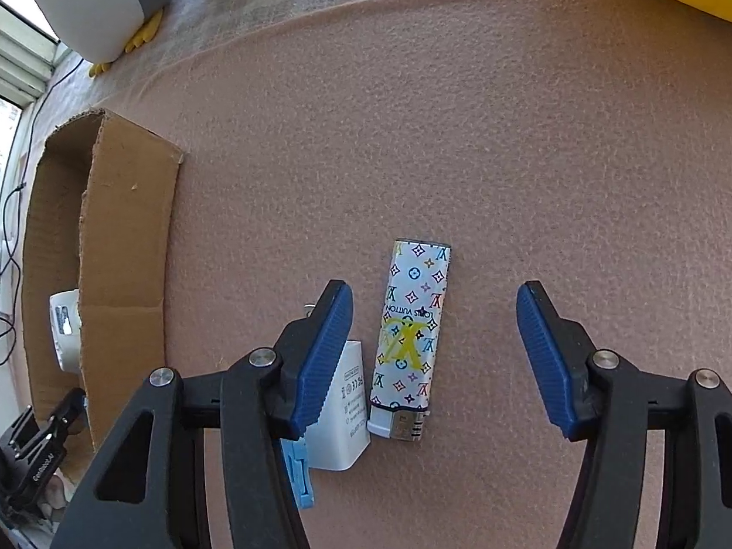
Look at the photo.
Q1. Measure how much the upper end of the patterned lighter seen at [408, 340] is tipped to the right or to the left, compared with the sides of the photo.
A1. Right by 8°

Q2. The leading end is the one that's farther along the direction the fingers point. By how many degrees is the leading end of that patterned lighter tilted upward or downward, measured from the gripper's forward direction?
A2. Up by 63°

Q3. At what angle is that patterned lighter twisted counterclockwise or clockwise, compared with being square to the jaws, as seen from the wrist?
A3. CW by 8°

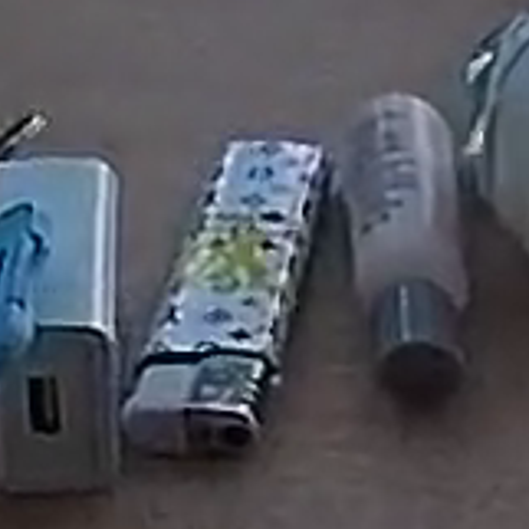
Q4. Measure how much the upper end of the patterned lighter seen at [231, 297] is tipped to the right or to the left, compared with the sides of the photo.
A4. Right by 20°

